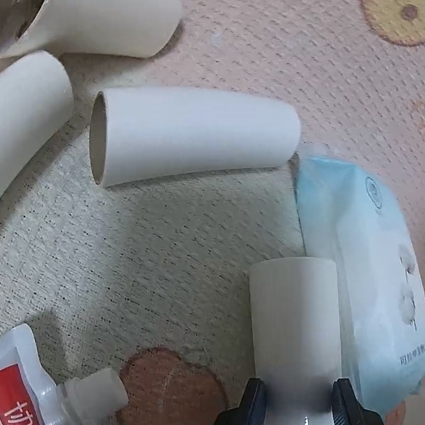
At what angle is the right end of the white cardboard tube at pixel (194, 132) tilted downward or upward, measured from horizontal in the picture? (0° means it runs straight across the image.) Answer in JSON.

{"direction": "up", "degrees": 1}

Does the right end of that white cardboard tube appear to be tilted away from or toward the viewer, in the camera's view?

Away

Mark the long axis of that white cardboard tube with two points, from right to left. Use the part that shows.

(299, 139) and (89, 141)

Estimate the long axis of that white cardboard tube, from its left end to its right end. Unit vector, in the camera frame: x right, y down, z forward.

[0.84, -0.13, 0.52]

